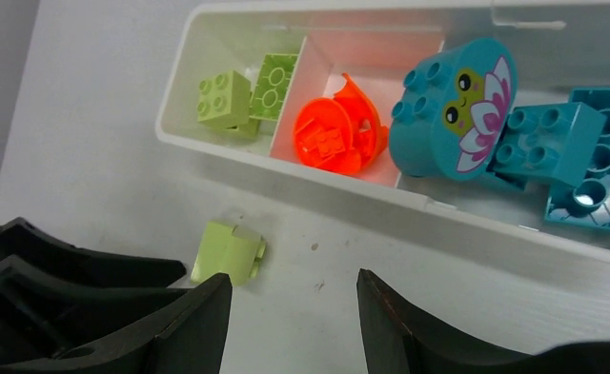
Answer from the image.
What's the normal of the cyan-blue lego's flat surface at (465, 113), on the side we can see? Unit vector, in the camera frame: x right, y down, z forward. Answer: [0.36, 0.06, -0.93]
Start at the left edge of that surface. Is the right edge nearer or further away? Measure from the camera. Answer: further away
